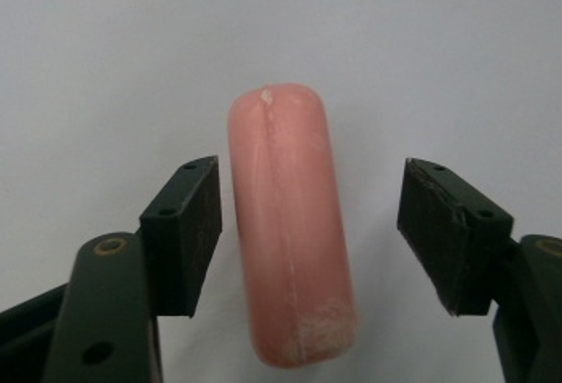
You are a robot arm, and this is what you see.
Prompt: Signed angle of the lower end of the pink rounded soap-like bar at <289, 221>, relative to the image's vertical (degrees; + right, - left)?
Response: 7

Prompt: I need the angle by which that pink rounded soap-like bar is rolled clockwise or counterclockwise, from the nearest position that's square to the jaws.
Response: counterclockwise by 8 degrees

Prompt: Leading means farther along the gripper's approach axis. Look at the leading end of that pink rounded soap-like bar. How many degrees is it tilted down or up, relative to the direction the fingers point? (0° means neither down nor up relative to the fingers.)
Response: up by 64 degrees

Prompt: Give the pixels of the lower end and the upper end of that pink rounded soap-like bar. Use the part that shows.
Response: <307, 365> and <273, 85>

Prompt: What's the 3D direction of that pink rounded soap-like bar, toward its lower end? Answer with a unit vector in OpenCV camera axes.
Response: [0.12, 0.98, -0.16]

